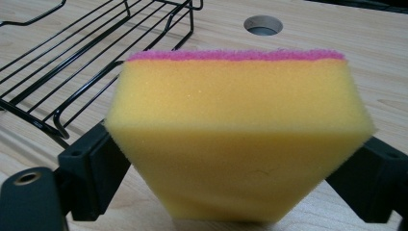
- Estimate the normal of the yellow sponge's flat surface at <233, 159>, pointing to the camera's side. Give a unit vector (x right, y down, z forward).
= [-0.07, 0.79, -0.61]
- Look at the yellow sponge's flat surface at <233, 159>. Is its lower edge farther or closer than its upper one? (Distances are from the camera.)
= farther
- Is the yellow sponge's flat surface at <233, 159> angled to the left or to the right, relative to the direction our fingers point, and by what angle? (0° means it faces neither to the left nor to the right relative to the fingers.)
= left by 5 degrees
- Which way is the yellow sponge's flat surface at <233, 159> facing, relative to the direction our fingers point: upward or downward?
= down
